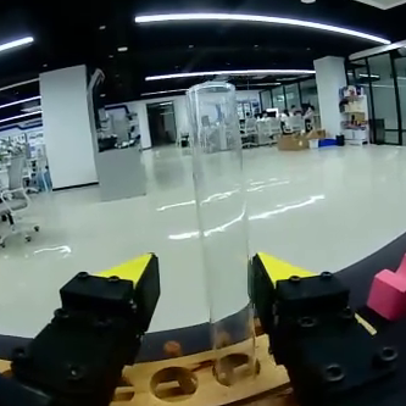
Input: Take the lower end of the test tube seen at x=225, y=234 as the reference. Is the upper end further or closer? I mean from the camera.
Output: Closer
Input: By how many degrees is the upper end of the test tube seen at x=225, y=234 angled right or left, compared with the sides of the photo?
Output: Left by 5 deg
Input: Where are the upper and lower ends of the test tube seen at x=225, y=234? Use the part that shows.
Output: x=211, y=81 and x=237, y=383
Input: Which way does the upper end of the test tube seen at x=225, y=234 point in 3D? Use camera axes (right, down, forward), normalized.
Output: (-0.10, -0.98, -0.15)
